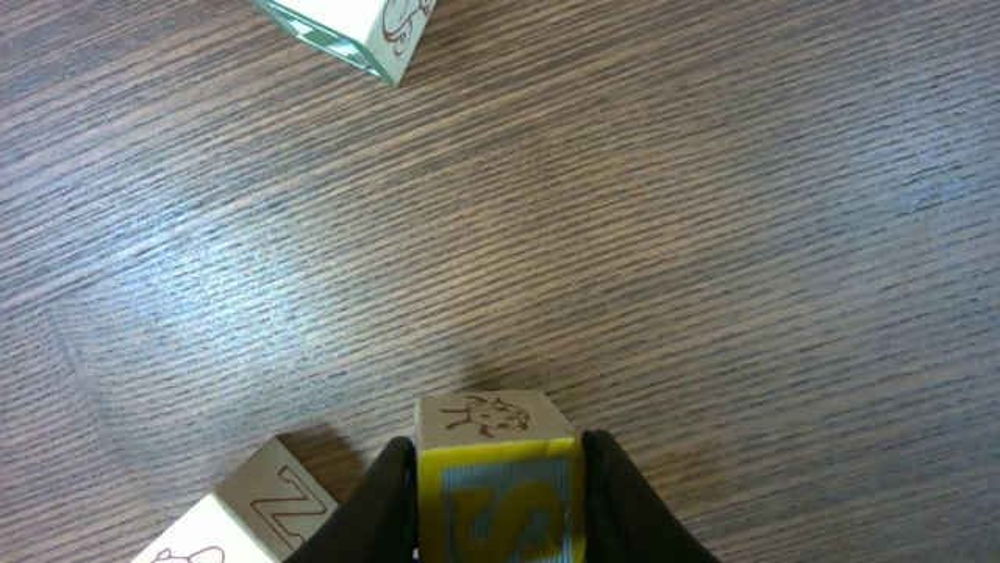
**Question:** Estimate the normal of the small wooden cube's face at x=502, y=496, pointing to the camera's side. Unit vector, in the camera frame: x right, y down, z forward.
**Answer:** x=0.12, y=-0.04, z=-0.99

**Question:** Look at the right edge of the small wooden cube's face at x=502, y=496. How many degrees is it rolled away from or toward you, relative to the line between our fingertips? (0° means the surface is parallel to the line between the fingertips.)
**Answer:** Away by 7 deg.

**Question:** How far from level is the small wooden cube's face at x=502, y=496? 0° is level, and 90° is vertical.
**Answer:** 12 deg.

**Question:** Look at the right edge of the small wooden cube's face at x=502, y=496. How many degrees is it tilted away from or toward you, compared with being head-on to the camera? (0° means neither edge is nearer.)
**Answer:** Away by 8 deg.

